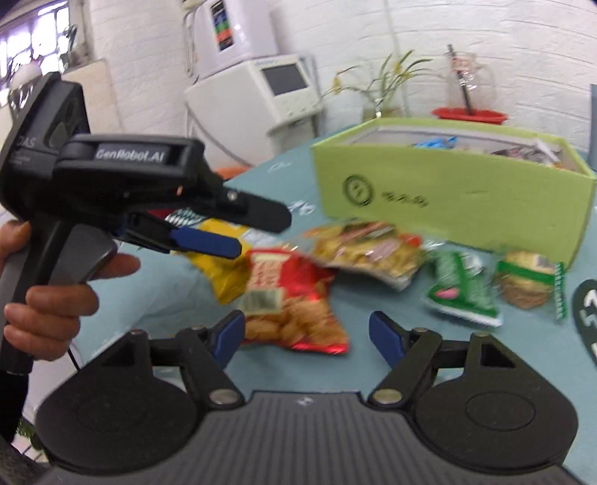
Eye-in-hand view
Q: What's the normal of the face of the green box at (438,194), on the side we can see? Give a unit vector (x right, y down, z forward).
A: (-0.64, 0.51, -0.57)
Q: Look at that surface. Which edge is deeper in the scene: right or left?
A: Left.
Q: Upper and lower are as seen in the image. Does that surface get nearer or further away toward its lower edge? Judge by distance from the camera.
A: Further away.
